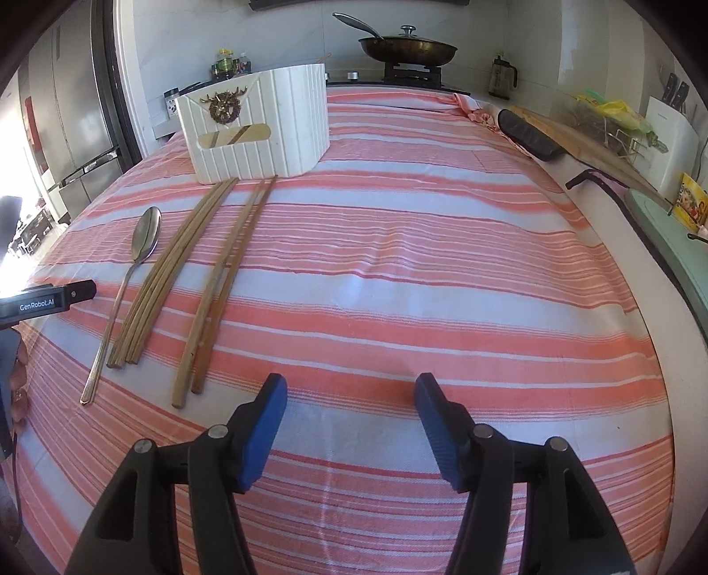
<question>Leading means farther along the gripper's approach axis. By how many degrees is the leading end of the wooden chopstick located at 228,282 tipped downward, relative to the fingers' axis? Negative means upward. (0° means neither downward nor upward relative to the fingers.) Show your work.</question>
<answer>Ends: upper 276,176; lower 194,393
Axis, lower to upper (right, down, forward): x=-0.01, y=-0.75, z=0.67
Fingers: x=-0.02, y=-0.19, z=0.98
Result: -37</answer>
